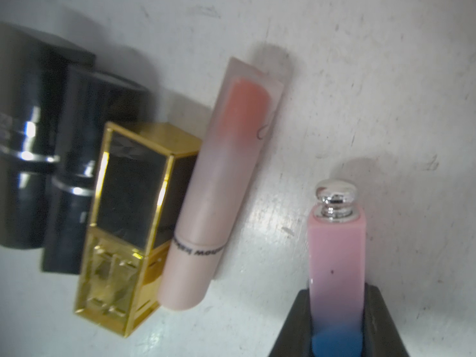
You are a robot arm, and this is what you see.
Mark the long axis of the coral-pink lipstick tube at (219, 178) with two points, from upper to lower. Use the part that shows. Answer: (257, 69) and (175, 309)
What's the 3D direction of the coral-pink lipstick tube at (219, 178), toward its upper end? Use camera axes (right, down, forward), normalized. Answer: [0.32, -0.88, -0.36]
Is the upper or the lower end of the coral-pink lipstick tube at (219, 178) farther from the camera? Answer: the lower end
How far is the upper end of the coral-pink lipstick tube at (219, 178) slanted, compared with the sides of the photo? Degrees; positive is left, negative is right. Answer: -19
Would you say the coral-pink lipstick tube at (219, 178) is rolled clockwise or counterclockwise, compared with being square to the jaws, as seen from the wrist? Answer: clockwise
